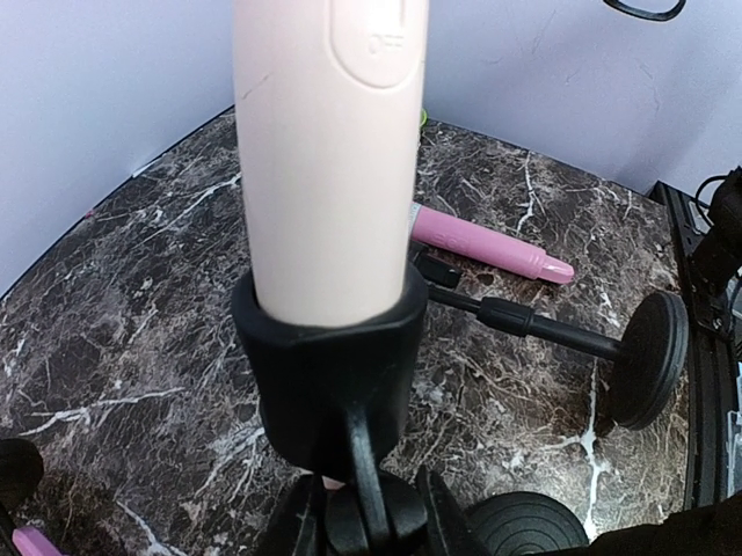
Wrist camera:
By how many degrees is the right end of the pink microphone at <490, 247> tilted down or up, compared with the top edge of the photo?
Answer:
Down by 19°.
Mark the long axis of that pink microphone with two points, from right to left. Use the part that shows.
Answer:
<572, 277> and <407, 219>
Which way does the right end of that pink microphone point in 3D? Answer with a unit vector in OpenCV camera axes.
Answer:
(0.93, 0.32, -0.16)
